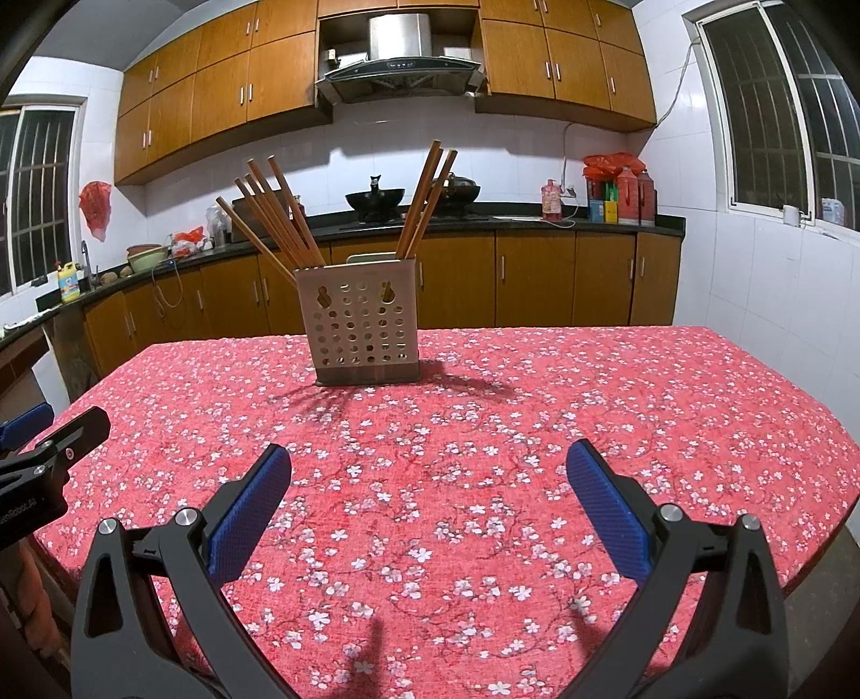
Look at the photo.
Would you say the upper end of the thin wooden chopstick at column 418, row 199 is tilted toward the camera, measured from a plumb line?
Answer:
Yes.
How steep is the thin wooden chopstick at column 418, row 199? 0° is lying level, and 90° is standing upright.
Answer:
61 degrees.
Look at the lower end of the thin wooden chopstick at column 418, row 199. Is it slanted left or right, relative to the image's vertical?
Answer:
Left.
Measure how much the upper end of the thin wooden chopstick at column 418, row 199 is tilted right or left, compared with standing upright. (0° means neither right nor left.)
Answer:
21 degrees right.
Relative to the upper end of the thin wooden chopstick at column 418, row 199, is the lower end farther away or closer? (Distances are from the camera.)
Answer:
Farther away.
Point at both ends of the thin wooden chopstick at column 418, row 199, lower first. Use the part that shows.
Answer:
column 399, row 258 and column 439, row 140
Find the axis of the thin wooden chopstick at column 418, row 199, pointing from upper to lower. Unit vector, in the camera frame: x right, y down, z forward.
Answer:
x=-0.31, y=0.68, z=0.67
